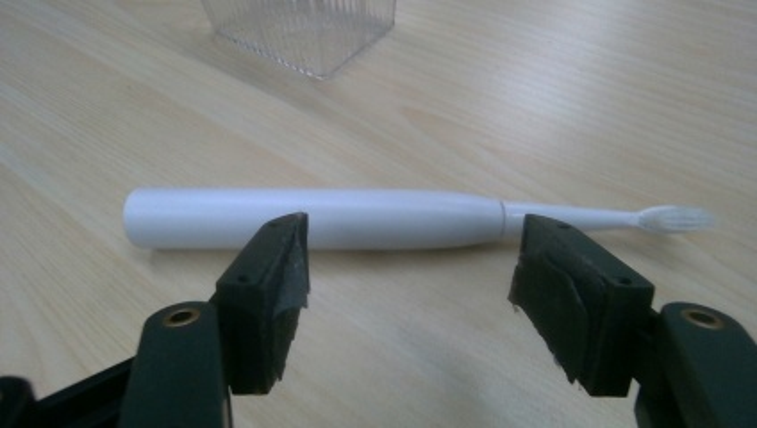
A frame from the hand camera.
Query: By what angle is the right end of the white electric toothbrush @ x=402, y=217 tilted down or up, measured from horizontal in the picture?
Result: Down by 1 degree
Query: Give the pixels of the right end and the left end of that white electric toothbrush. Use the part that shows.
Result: x=709, y=221 and x=124, y=213
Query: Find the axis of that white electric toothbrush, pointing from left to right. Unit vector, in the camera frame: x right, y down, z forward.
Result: (1.00, 0.01, 0.01)
